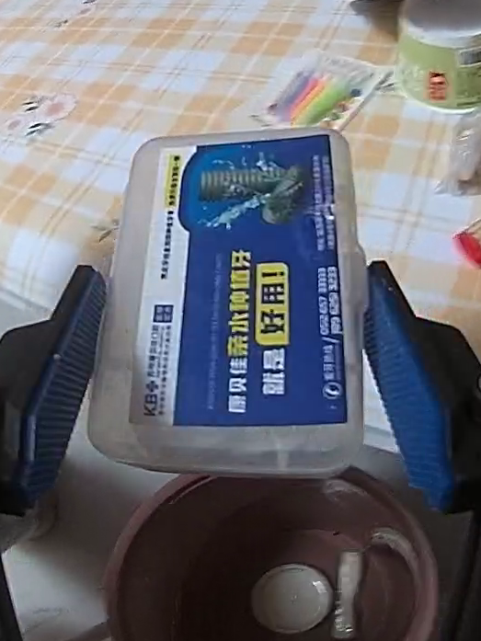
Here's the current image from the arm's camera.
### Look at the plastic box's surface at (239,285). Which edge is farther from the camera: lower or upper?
Upper.

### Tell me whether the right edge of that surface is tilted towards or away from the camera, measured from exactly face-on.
Towards.

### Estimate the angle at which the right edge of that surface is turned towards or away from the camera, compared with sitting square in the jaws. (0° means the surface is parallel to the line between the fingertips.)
11° towards.

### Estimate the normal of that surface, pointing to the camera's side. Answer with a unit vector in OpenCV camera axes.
x=-0.17, y=-0.31, z=-0.94

